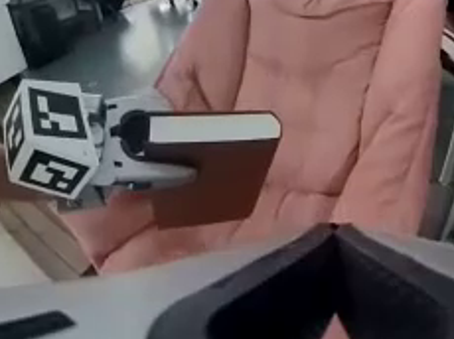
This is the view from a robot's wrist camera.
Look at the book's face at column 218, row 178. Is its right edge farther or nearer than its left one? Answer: Farther.
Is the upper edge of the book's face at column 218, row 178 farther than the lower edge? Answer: No.
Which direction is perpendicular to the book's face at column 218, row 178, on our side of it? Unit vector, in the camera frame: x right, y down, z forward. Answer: (0.16, 0.83, -0.54)
